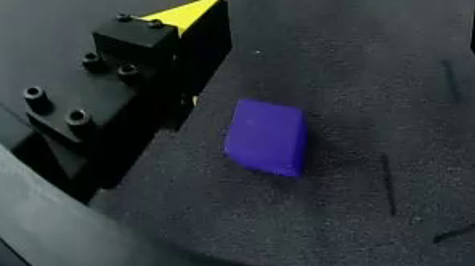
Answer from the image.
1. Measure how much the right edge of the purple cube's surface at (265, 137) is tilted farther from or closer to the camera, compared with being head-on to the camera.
11° closer
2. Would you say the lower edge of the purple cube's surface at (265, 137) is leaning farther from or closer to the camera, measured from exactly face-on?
Closer
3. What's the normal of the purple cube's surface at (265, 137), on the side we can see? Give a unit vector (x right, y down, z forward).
[-0.24, -0.29, -0.93]
